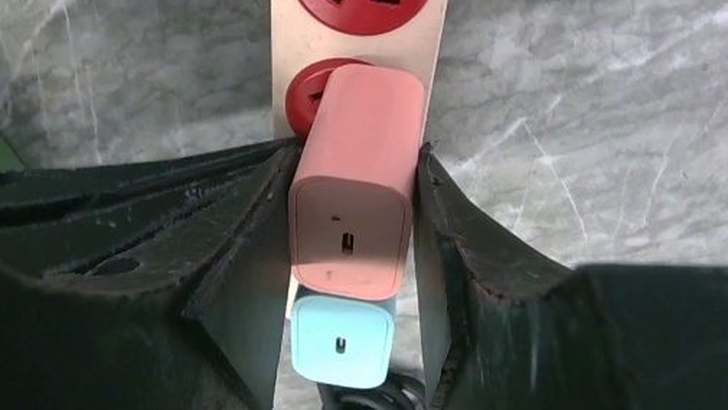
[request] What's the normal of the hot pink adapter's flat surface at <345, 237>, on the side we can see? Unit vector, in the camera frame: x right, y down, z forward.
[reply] (-0.14, 0.66, -0.74)
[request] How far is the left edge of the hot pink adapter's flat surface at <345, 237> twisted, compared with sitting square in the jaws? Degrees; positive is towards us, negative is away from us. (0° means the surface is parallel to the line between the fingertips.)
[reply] -7
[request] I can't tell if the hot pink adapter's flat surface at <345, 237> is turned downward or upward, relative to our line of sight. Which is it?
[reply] down
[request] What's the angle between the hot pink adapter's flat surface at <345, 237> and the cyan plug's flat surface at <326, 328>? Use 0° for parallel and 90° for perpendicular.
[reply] 1°
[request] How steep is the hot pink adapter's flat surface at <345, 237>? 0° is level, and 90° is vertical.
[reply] 5°
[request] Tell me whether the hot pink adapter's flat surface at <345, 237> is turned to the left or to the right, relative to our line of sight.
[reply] left
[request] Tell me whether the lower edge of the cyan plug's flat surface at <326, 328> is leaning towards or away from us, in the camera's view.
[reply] away
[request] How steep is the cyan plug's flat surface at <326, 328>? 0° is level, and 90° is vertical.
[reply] 3°
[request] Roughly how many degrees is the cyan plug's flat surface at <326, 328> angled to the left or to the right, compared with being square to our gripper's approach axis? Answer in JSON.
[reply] {"direction": "left", "degrees": 6}
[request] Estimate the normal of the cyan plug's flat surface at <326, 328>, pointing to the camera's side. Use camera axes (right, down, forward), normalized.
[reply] (-0.12, 0.66, -0.74)
